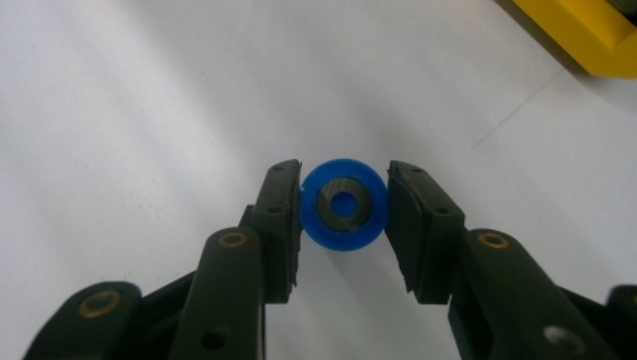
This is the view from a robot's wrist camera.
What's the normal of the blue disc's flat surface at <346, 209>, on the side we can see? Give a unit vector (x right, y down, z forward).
x=0.06, y=-0.11, z=-0.99

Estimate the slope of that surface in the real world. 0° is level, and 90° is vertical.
6°

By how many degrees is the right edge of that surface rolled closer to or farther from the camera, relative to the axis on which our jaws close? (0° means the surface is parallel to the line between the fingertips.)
3° farther

